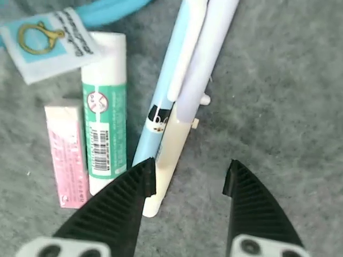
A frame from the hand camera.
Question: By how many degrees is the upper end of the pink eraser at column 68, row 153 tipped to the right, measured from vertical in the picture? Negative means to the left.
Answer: -8

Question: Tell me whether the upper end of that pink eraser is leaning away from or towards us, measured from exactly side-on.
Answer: towards

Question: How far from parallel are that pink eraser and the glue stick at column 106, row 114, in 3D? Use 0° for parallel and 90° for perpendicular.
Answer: 5 deg

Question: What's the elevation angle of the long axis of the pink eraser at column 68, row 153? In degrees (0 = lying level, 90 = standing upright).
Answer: 0 deg

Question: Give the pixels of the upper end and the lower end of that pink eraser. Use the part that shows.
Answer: column 60, row 98 and column 75, row 208

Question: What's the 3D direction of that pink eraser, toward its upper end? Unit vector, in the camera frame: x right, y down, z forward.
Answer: x=0.03, y=-0.93, z=-0.36

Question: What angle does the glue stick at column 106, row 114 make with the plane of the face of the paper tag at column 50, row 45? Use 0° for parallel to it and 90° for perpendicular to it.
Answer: 29 deg

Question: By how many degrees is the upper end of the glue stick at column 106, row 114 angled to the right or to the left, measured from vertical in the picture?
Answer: right by 1 deg

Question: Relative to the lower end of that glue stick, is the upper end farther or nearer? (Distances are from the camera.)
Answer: nearer

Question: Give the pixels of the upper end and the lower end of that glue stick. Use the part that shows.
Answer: column 107, row 31 and column 104, row 194

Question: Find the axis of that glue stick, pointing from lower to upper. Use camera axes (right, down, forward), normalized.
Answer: x=0.10, y=-0.95, z=-0.30

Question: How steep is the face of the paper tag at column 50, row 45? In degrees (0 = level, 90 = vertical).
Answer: 47 deg

